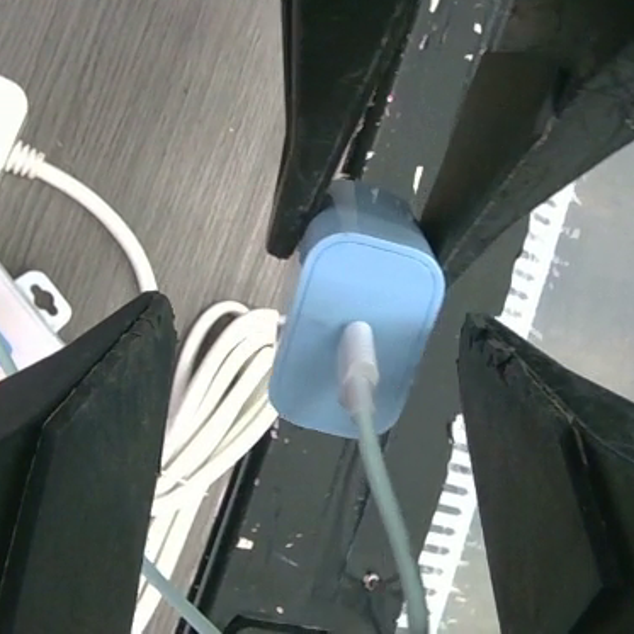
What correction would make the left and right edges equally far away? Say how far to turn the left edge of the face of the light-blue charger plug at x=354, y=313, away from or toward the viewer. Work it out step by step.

Normal (right, down, forward): (0.03, 0.34, -0.94)
Result: turn it away from the viewer by 5°

